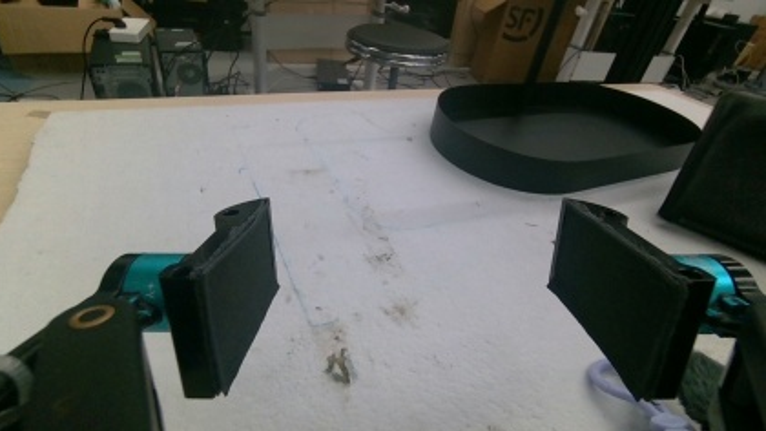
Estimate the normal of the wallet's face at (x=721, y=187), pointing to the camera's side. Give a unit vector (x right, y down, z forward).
(-0.70, 0.27, -0.66)
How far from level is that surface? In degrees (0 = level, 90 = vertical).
85°
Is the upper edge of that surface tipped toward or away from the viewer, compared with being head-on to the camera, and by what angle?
13° toward the viewer
